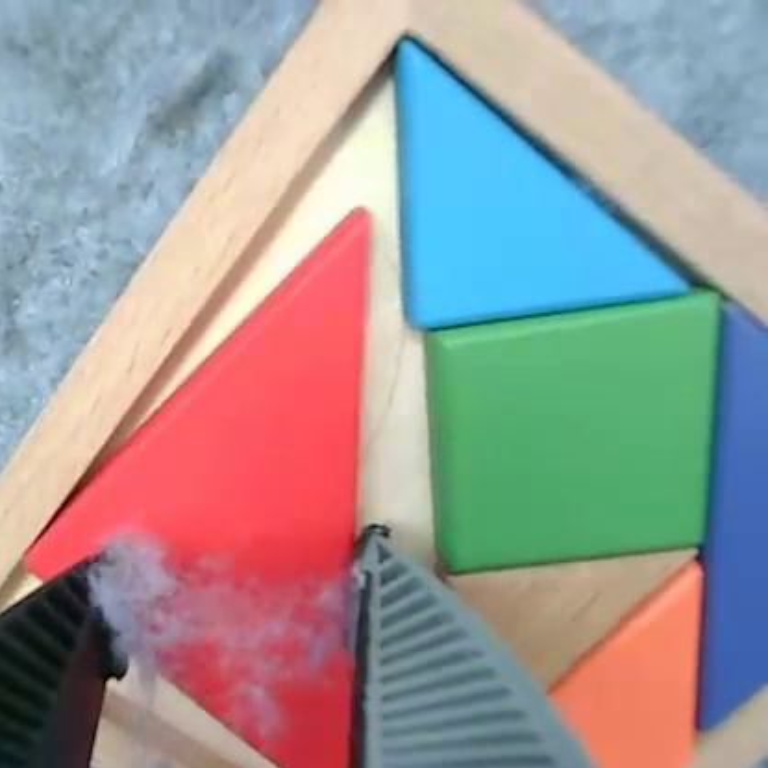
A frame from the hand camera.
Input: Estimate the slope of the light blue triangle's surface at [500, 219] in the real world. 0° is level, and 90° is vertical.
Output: 2 degrees.
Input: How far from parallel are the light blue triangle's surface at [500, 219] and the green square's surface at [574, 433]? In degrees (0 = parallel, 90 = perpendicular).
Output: 1 degree.
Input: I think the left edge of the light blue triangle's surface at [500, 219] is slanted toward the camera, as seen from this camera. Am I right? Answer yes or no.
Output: Yes.
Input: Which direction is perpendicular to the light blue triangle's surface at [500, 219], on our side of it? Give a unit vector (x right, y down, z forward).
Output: x=0.13, y=0.28, z=-0.95
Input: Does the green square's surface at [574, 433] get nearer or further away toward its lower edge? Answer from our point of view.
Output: Further away.
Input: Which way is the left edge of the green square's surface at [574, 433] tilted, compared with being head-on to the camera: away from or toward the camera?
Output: Toward the camera.
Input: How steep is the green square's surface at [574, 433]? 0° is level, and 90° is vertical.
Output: 3 degrees.
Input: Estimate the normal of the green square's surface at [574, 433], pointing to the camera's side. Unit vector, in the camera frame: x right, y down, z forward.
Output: x=0.13, y=0.30, z=-0.95
